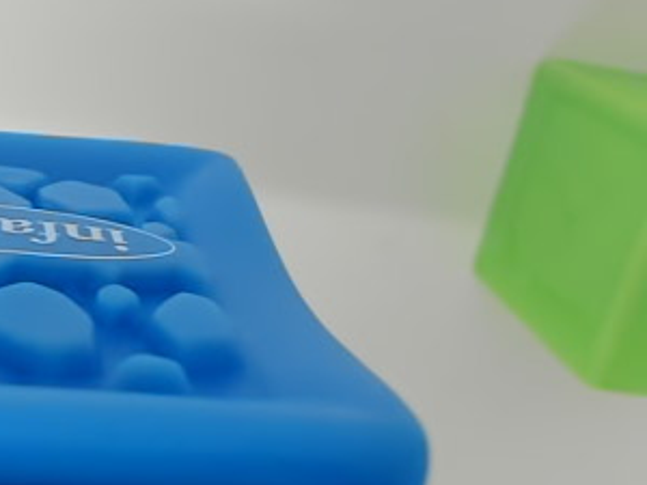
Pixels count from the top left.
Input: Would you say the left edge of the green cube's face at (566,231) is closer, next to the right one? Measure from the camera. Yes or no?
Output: no
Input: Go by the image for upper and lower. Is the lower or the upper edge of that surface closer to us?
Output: lower
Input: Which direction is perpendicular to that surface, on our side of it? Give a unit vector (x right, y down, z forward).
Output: [-0.92, -0.12, -0.36]
